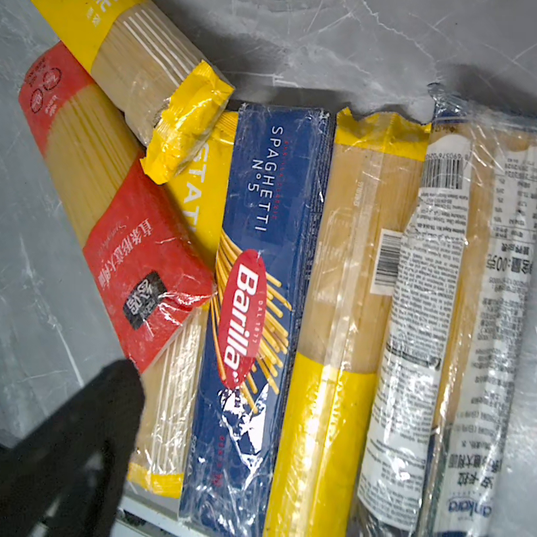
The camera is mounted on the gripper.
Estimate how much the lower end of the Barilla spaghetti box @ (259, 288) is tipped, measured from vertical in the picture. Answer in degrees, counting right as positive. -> -9
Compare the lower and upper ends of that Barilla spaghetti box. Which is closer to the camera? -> Upper
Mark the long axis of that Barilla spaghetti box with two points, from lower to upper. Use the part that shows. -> (218, 536) and (290, 104)
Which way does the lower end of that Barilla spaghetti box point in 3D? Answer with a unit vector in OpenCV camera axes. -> x=-0.15, y=0.97, z=0.18
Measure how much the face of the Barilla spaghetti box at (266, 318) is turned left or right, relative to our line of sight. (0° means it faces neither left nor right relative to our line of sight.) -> Left by 19°
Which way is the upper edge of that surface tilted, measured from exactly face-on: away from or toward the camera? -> Toward
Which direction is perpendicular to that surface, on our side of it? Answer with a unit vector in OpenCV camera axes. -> x=-0.33, y=0.12, z=-0.94
